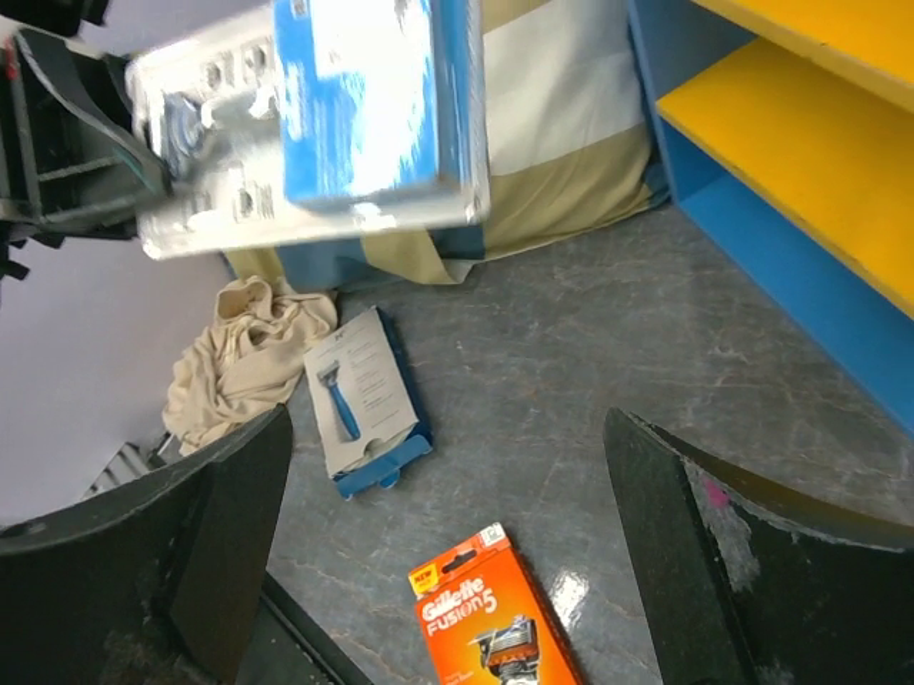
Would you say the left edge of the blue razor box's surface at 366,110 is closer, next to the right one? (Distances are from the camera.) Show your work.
Normal (right, down, forward): [-0.42, 0.12, -0.90]
Result: nope
